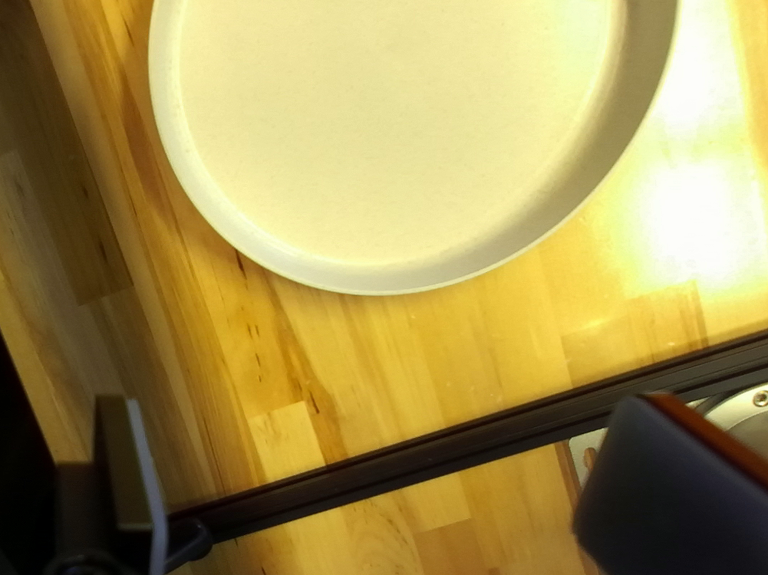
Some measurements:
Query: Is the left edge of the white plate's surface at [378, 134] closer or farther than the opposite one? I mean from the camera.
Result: Closer.
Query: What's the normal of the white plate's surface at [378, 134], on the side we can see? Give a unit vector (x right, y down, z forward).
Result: (0.25, 0.11, -0.96)
